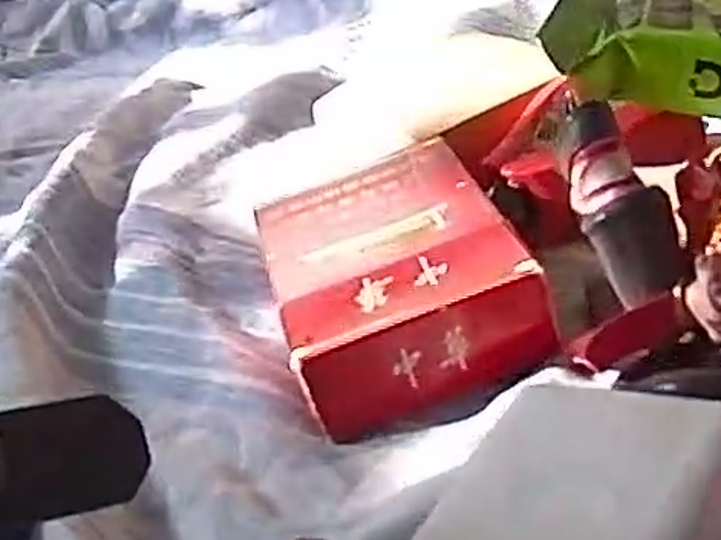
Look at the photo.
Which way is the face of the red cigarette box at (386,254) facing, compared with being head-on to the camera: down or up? up
